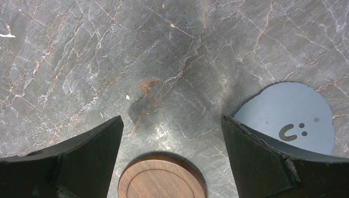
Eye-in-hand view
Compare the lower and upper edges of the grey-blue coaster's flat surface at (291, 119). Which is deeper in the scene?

Lower

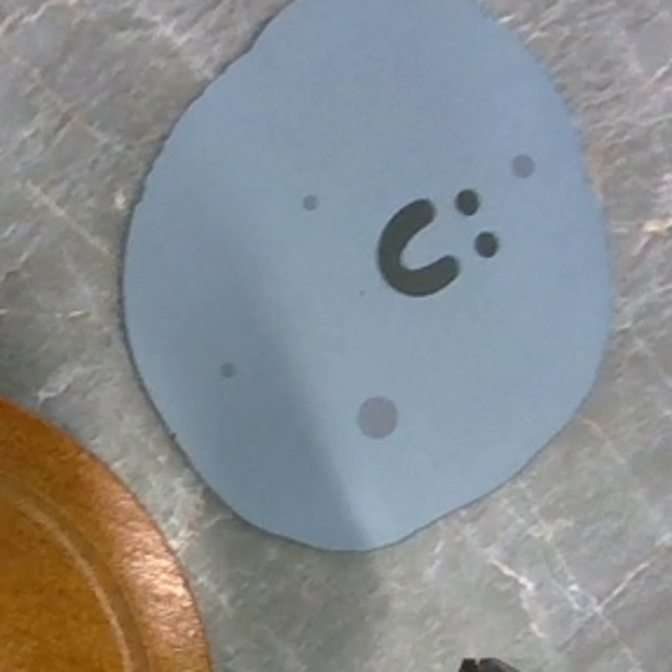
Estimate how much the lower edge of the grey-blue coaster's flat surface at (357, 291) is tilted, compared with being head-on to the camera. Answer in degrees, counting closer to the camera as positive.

7

